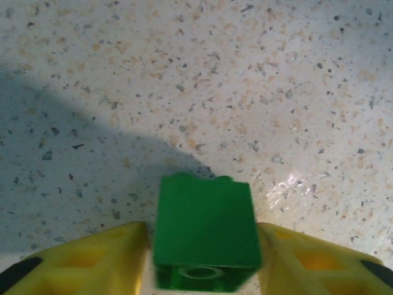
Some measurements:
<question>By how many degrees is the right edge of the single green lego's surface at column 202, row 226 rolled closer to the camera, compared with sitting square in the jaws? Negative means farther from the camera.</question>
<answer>-7</answer>
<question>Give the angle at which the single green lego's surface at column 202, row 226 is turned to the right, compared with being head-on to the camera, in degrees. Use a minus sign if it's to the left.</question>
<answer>7</answer>
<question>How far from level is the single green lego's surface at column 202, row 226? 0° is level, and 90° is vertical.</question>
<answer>29 deg</answer>
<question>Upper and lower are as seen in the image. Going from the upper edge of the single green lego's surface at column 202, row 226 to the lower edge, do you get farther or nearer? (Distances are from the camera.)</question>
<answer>nearer</answer>
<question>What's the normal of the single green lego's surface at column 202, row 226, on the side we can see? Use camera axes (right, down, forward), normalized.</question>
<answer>(0.10, -0.45, -0.89)</answer>
